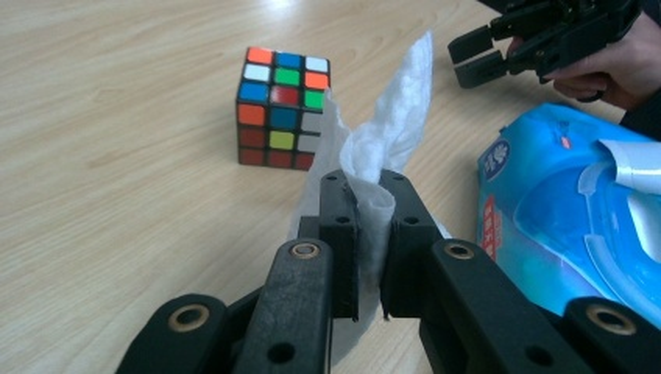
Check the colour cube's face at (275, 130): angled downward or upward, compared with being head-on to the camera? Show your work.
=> Normal (right, down, forward): x=0.03, y=0.79, z=-0.61
Result: Down.
